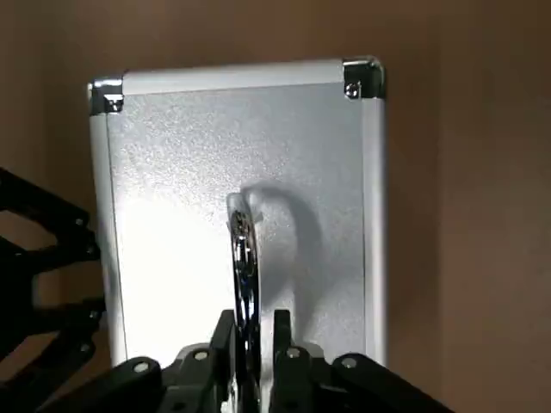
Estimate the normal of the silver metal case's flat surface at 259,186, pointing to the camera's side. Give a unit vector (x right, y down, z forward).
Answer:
x=-0.04, y=0.10, z=-0.99
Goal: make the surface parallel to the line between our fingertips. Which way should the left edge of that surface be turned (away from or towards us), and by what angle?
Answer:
Turn it 2° towards us
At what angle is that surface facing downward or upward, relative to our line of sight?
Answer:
2° down
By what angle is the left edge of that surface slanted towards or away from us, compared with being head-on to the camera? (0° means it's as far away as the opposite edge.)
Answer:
5° away
